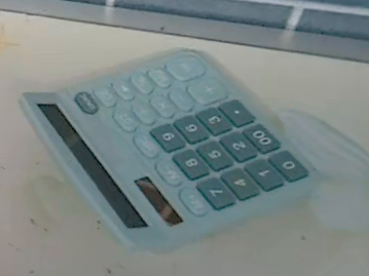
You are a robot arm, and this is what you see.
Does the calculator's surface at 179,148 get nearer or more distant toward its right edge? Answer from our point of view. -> More distant
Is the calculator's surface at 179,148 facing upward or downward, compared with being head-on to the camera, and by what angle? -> 39 degrees up
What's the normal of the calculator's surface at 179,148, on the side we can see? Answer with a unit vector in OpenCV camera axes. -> x=0.30, y=-0.61, z=-0.73
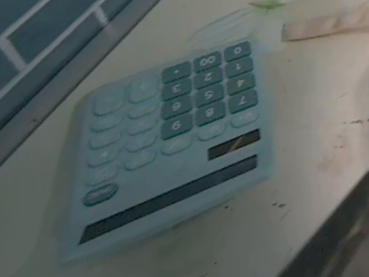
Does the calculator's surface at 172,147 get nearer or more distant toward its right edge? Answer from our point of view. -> Nearer
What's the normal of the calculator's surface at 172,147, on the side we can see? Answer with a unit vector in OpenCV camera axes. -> x=-0.29, y=-0.58, z=-0.76
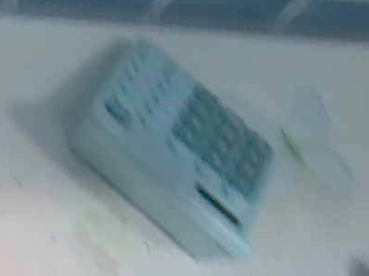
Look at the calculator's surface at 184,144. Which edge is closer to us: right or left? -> Left
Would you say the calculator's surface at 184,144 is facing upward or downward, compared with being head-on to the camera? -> Up
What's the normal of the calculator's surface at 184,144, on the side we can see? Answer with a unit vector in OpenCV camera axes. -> x=0.66, y=-0.63, z=-0.41
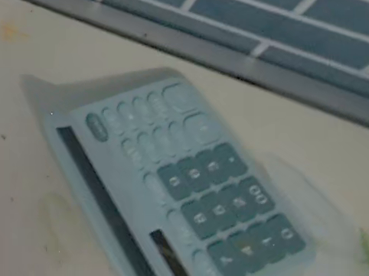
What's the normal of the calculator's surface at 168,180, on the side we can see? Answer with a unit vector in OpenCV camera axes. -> x=0.48, y=-0.41, z=-0.77
